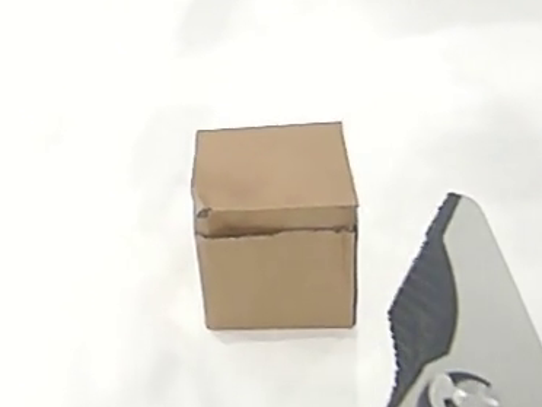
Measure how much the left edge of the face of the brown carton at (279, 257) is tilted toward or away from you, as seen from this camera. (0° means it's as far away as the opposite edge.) 3 deg toward me
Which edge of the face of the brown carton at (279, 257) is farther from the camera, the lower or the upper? The lower edge
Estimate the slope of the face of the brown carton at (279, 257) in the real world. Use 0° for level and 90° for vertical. 86 deg
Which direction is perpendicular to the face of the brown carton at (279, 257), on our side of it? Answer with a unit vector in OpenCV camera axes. [0.04, 0.67, -0.74]
